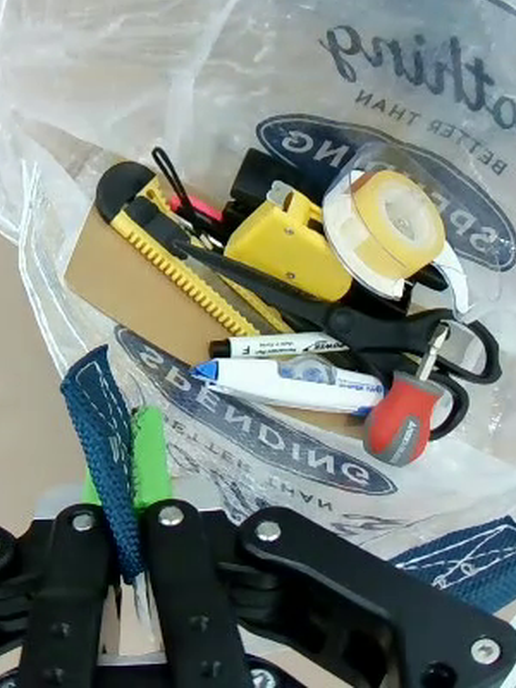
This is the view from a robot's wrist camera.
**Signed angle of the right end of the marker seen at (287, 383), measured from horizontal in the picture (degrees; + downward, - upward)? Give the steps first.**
Ends: right (383, 393); left (193, 372)
Result: 6

